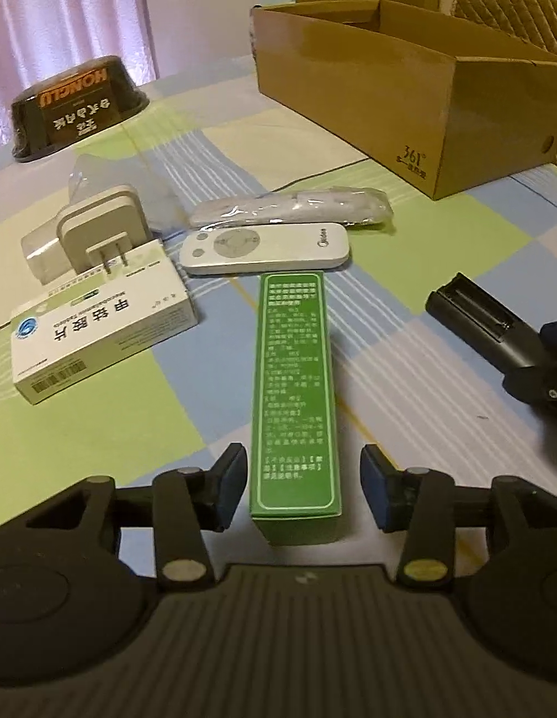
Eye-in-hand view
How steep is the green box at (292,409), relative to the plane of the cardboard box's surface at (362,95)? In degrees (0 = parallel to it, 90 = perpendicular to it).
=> 30 degrees
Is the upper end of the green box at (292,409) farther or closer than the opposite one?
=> farther
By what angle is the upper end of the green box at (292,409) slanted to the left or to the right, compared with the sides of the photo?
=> 1 degree to the left
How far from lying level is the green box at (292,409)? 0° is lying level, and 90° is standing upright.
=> 3 degrees
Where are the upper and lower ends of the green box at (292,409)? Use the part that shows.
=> (290,272) and (294,544)
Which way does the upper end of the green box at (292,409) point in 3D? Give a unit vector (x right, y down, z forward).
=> x=0.01, y=-0.79, z=0.61
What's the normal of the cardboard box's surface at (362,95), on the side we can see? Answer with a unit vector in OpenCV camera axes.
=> x=-0.86, y=0.47, z=-0.19
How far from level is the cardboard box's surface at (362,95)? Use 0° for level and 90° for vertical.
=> 88 degrees
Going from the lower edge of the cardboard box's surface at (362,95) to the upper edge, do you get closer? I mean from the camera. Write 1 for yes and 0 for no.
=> 1
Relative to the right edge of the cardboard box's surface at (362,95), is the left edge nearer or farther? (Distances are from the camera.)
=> farther
